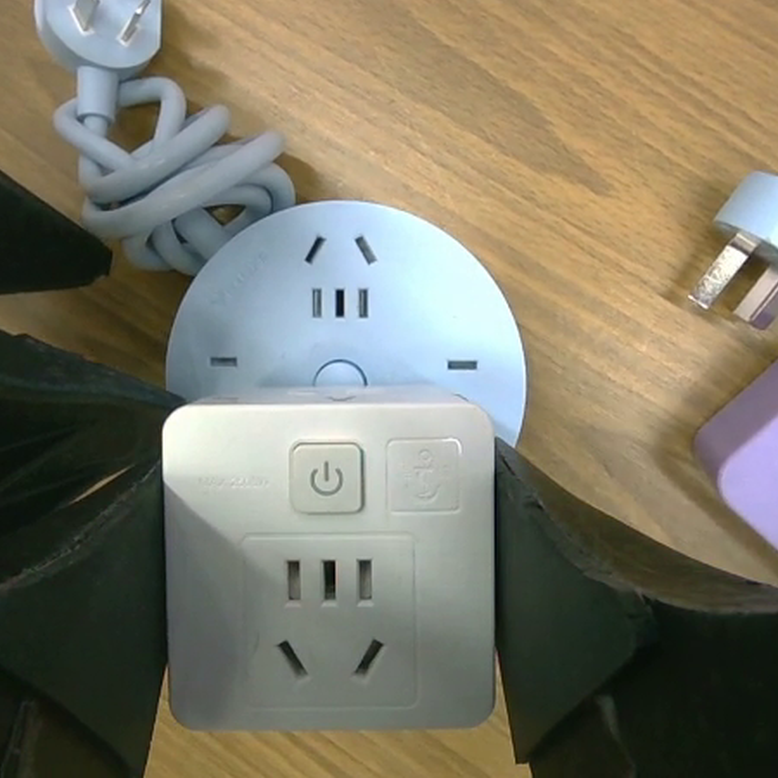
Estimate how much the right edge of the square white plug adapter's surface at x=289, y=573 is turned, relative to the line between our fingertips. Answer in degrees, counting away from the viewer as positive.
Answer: -1
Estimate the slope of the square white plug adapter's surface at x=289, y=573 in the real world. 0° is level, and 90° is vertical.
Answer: 11°
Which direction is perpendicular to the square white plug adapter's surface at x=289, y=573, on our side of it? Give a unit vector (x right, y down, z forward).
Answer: [0.03, -0.05, -1.00]
